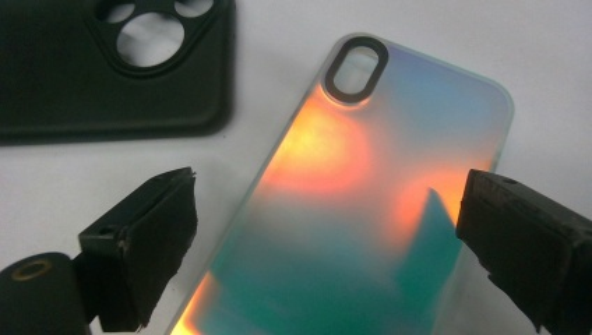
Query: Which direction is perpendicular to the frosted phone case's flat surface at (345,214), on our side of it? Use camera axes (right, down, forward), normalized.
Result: [-0.03, -0.29, -0.96]
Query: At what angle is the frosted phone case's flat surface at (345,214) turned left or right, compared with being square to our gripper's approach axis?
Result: left by 3°
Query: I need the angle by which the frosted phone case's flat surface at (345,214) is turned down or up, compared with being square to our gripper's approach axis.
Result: up by 34°
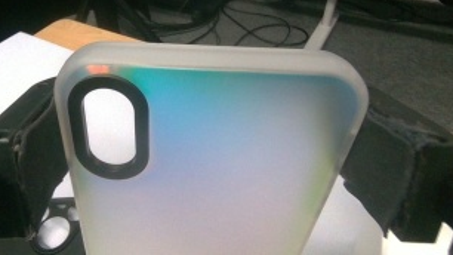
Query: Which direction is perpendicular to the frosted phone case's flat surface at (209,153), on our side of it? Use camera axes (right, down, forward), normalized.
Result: [0.13, 0.59, -0.80]
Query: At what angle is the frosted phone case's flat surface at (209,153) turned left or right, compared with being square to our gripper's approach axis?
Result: left by 2°
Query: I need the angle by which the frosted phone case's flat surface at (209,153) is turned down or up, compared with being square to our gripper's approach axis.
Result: down by 10°
